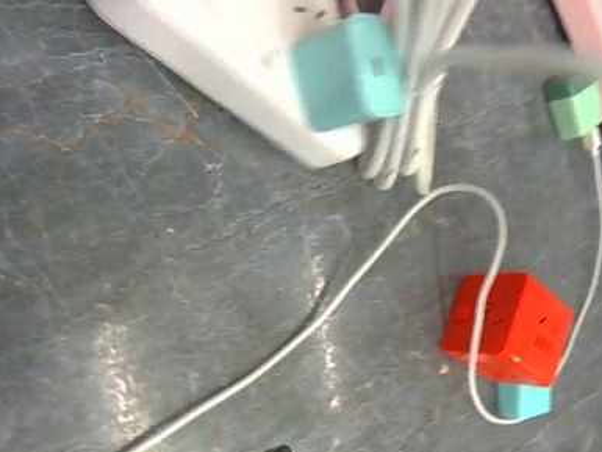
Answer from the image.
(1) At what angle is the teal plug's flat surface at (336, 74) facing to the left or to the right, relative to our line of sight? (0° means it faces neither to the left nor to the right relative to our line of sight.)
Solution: 29 deg left
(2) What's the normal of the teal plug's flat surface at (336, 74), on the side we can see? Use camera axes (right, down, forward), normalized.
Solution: [-0.53, 0.21, -0.82]
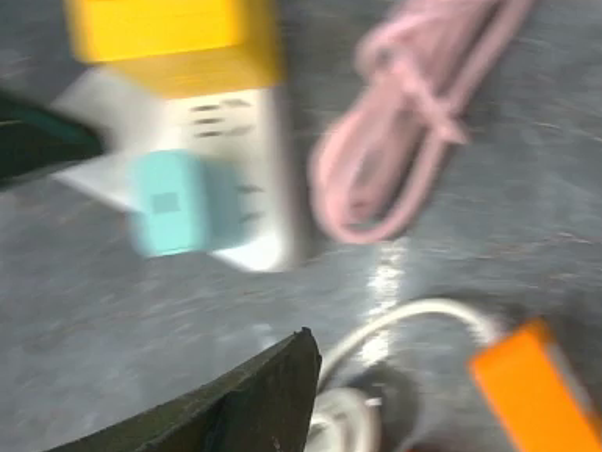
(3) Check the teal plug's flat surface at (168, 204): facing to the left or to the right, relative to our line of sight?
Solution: left
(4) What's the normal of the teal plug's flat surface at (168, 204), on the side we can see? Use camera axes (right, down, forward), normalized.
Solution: [-0.36, -0.03, -0.93]
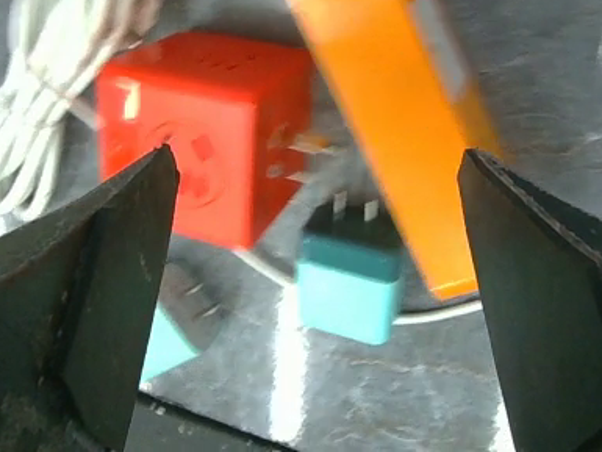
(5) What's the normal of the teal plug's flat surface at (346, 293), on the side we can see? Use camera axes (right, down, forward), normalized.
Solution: [-0.35, 0.51, -0.78]
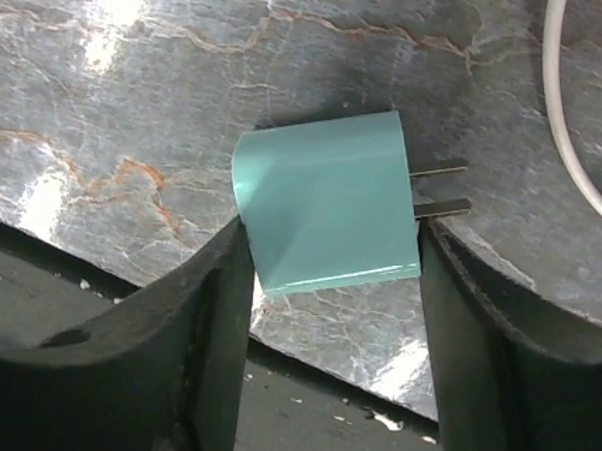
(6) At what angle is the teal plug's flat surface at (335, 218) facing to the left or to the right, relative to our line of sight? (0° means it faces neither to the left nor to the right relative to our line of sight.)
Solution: 3 deg left
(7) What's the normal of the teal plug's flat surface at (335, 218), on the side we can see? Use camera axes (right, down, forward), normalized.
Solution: [-0.10, 0.40, -0.91]
